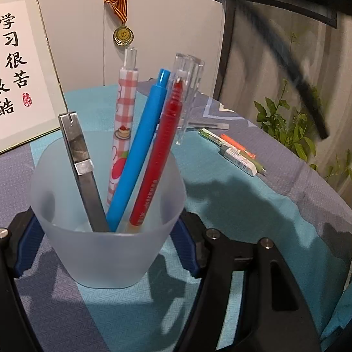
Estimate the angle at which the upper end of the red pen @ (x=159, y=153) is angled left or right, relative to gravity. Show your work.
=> Ends: upper (x=180, y=78); lower (x=133, y=226)
Axis, lower to upper (right, down, forward): x=0.33, y=-0.84, z=-0.43
Up: x=0.23, y=-0.71, z=-0.66
Result: 6 degrees right.
